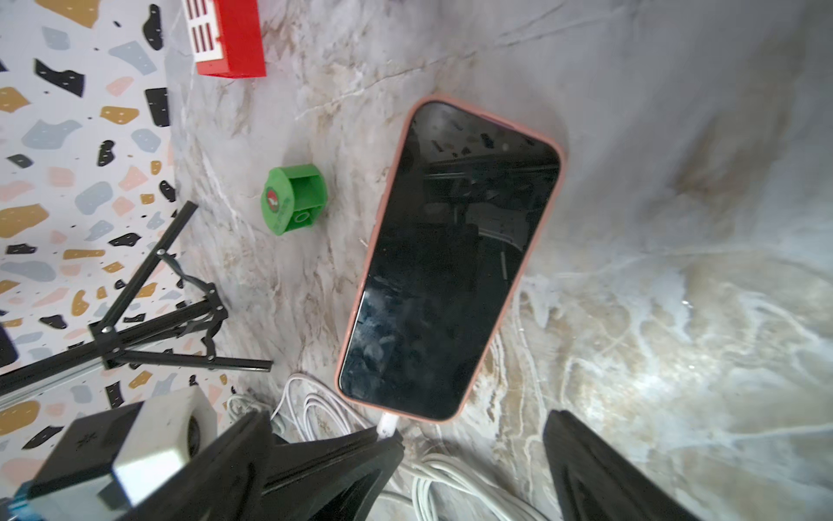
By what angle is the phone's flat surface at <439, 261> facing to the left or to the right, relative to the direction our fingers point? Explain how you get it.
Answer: Normal (right, down, forward): (0.00, 0.31, -0.95)
Fingers: (-0.01, -0.45, 0.89)
Result: To the left by 1 degree.
